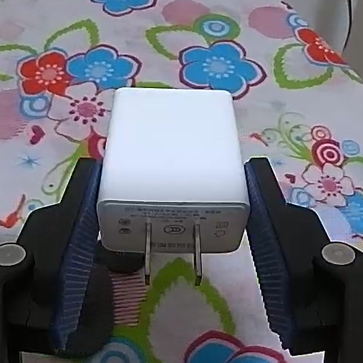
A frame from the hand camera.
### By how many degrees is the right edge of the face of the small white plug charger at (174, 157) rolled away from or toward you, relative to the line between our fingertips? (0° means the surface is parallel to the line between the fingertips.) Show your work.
Normal (right, down, forward): [0.04, -0.60, -0.80]
Line between the fingertips: [1.00, 0.00, 0.02]
Result: Away from me by 1°.

